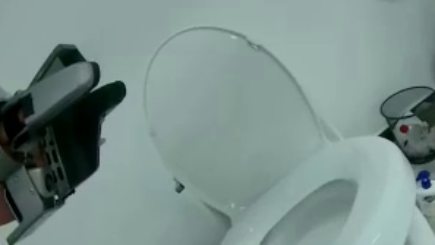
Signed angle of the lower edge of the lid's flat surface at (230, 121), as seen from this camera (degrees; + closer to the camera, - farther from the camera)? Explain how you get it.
Normal (right, down, forward): (-0.17, 0.02, -0.98)
Result: -1
